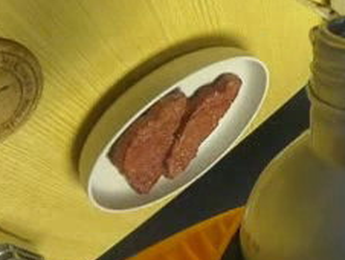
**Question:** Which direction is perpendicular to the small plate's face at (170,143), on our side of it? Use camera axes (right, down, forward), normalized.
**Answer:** x=0.67, y=0.61, z=-0.42

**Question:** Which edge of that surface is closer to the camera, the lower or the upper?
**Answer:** Upper.

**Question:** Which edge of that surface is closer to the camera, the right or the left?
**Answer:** Left.

